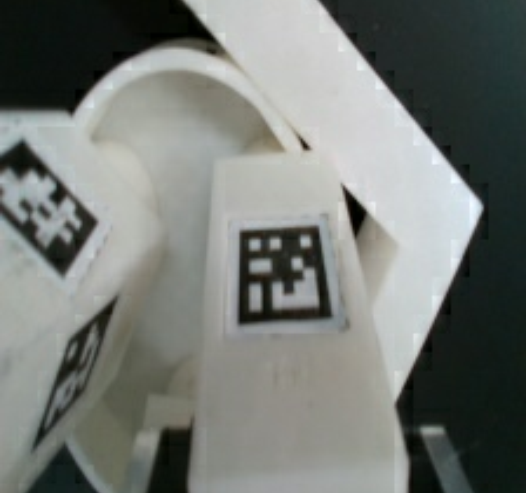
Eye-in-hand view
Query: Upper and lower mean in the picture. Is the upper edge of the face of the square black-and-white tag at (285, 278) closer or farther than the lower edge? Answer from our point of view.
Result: Farther
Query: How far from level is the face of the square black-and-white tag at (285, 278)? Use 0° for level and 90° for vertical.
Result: 73°
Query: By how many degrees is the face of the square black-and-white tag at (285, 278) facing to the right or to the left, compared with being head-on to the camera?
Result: 0°
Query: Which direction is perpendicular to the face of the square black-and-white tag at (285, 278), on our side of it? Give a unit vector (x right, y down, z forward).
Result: (-0.04, -0.79, -0.62)
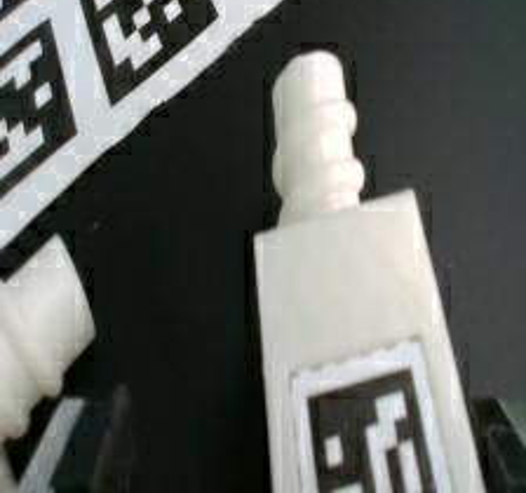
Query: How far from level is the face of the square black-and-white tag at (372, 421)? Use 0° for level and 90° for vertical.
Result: 2°
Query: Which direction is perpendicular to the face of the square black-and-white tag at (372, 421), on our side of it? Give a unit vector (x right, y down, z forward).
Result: (-0.11, -0.47, -0.87)
